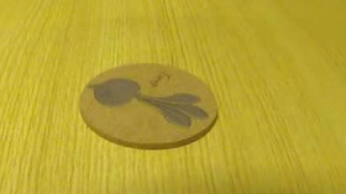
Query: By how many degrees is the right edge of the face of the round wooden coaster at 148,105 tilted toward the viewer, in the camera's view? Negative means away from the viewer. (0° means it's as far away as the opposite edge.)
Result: -2
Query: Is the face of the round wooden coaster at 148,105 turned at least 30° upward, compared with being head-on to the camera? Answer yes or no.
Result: Yes.
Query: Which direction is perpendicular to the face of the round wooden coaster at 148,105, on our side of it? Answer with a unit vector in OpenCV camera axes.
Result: x=0.07, y=-0.76, z=-0.65
